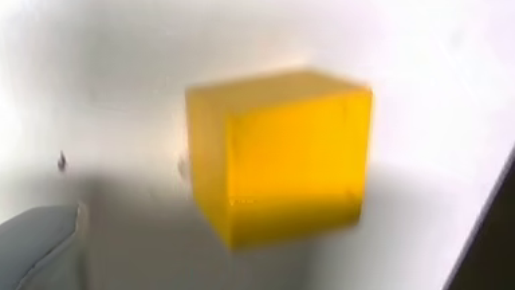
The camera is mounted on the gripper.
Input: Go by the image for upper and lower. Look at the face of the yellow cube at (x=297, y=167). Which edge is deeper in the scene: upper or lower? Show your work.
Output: Normal (right, down, forward): x=0.38, y=0.24, z=-0.89
Result: lower
